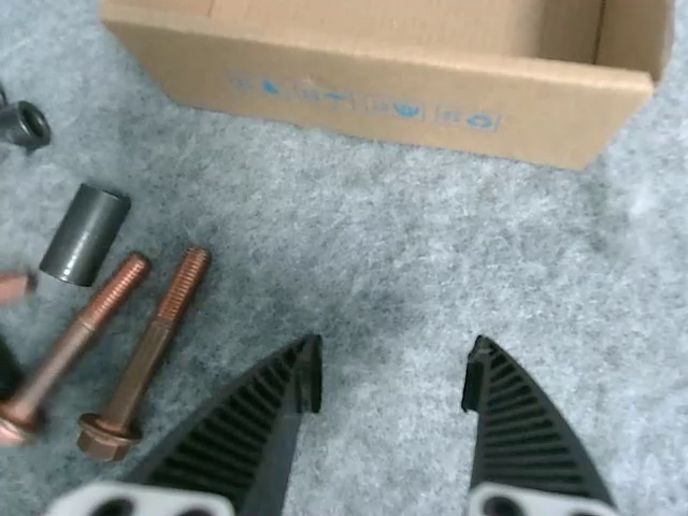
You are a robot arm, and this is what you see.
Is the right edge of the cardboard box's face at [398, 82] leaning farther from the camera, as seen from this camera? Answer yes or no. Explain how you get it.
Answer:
Normal (right, down, forward): (-0.22, 0.96, -0.18)
Result: No
